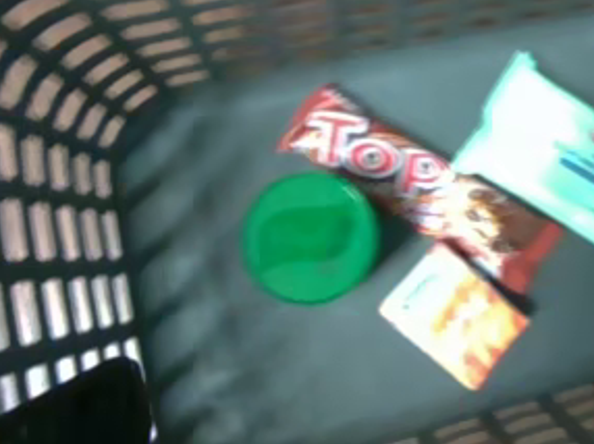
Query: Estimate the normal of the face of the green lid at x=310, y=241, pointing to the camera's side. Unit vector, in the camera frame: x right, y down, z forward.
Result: x=-0.05, y=-0.11, z=-0.99
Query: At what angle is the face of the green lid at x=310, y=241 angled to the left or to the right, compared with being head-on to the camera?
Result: to the left by 2°
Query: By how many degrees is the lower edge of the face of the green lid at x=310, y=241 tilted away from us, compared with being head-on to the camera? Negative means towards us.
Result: -5
